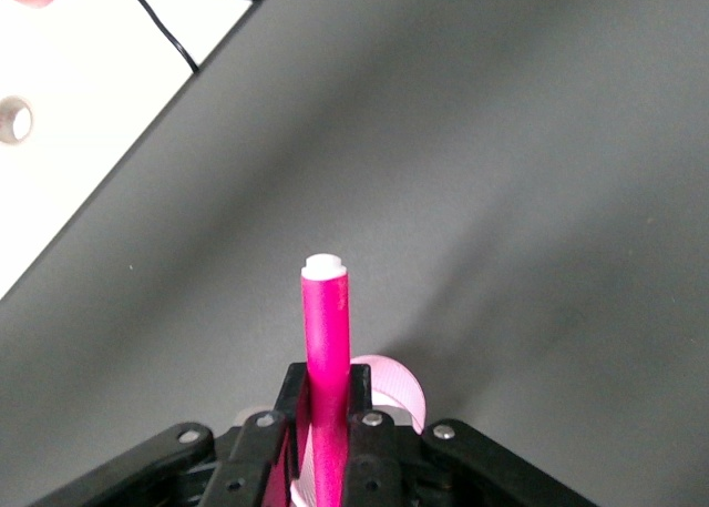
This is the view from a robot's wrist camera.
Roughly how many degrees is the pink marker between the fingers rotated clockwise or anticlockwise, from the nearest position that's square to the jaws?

anticlockwise by 1°

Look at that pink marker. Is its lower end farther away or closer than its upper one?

farther away

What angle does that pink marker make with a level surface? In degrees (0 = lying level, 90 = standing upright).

12°

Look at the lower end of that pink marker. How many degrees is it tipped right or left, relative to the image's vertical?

right by 3°

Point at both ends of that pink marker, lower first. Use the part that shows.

<334, 506> and <320, 254>

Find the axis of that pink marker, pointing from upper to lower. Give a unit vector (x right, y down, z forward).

[0.04, 0.98, 0.19]

